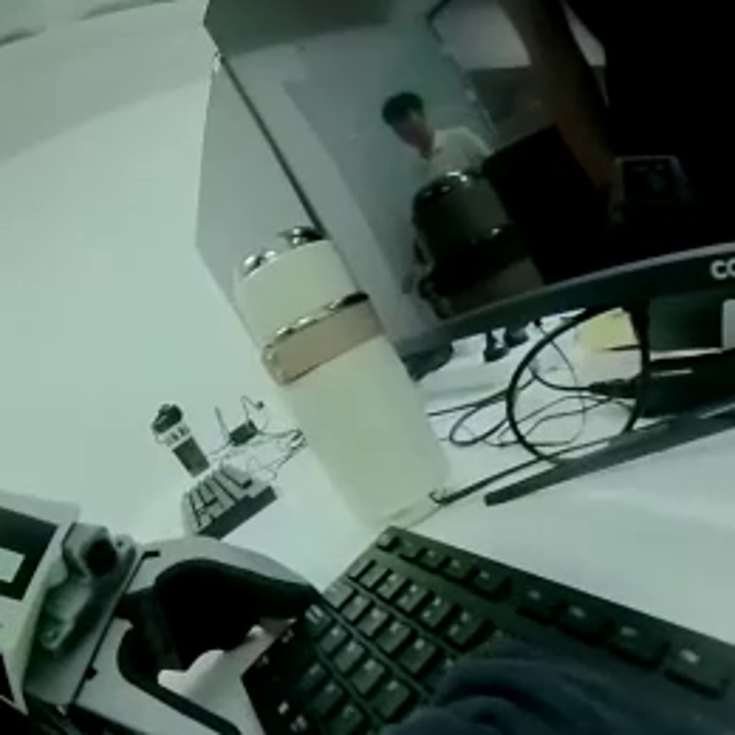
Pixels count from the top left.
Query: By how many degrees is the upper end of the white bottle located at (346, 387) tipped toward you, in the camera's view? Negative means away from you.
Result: 6
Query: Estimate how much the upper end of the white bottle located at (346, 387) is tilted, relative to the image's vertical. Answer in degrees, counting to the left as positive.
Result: 27
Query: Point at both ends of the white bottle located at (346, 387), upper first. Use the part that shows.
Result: (271, 240) and (415, 520)
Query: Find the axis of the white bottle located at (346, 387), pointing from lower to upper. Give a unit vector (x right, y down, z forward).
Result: (-0.44, -0.90, -0.08)
